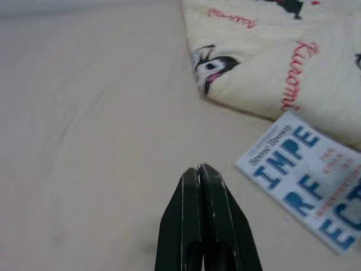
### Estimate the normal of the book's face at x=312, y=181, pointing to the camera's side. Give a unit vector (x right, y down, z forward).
(-0.22, -0.43, -0.87)

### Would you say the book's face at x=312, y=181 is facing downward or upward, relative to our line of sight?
Up

